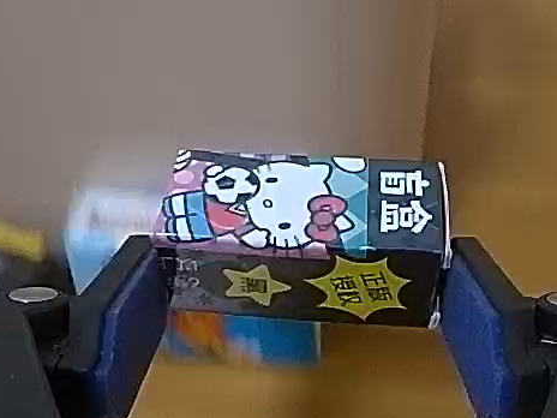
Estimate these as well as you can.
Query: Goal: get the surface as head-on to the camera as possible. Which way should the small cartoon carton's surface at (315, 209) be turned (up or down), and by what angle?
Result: Turn it down by 43 degrees
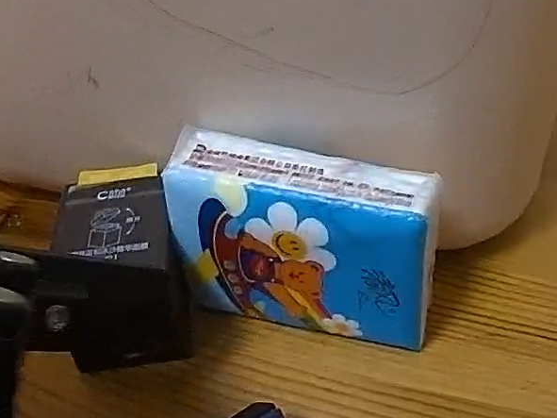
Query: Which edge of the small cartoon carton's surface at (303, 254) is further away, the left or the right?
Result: Left
